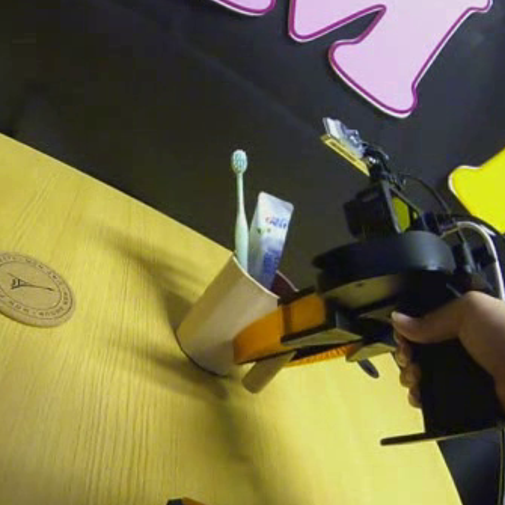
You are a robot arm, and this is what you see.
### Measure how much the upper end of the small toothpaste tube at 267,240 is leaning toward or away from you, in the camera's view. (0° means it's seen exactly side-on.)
Away from me by 22 deg

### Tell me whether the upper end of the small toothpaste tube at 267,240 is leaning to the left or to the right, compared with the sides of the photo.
To the right

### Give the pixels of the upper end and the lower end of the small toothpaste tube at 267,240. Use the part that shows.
276,194 and 257,286

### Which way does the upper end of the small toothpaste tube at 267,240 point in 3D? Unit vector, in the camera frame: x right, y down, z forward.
[0.19, -0.92, 0.34]

